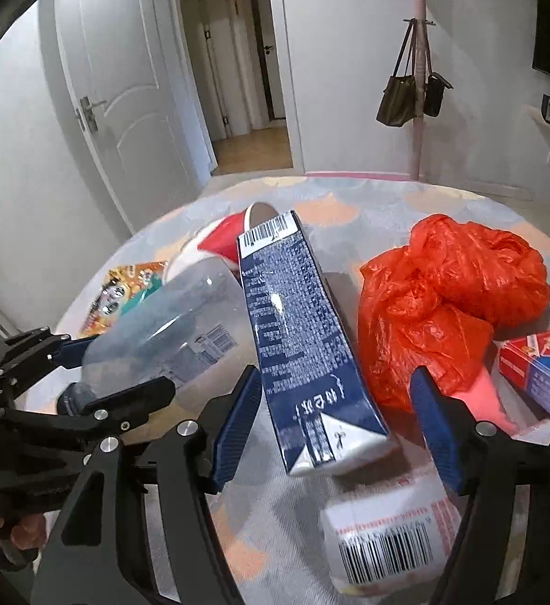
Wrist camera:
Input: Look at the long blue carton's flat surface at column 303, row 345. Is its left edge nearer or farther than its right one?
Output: farther
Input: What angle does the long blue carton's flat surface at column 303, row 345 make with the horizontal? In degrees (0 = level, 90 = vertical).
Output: 9 degrees
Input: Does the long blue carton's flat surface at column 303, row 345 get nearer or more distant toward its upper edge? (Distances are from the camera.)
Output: more distant
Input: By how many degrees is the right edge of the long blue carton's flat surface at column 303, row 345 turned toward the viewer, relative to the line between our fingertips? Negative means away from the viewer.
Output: 14
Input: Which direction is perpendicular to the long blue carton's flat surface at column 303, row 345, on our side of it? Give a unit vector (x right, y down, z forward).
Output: [-0.41, -0.52, -0.75]
